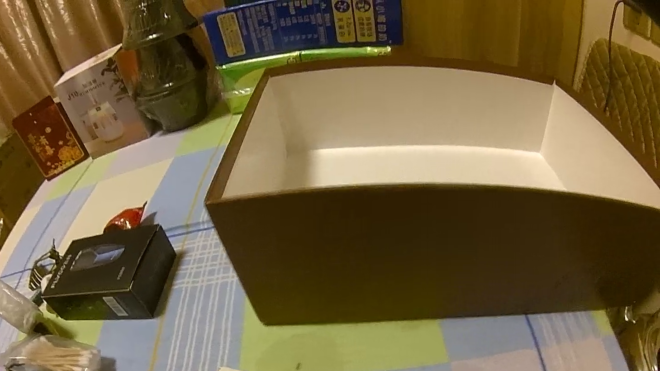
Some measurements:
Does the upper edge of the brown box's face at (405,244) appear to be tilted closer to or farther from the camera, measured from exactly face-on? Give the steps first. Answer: Normal (right, down, forward): (0.01, 0.58, -0.81)
Result: Closer.
